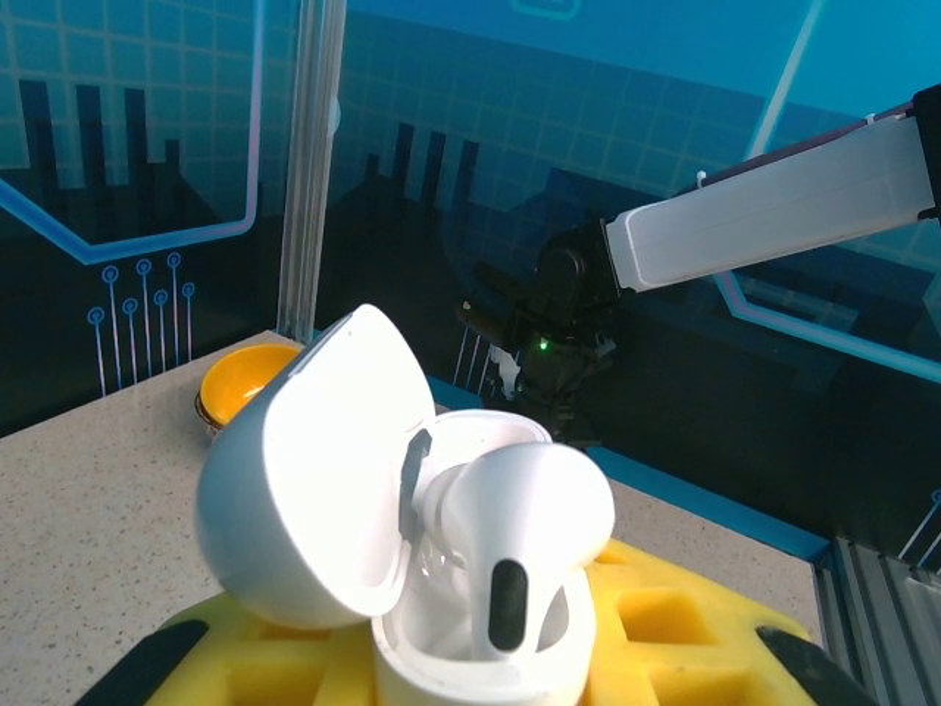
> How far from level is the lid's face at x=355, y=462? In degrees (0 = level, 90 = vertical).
46°
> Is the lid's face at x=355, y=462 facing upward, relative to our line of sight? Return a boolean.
true
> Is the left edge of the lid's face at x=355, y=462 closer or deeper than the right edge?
closer
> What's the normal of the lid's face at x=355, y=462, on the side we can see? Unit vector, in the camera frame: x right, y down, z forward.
x=0.85, y=-0.46, z=-0.27
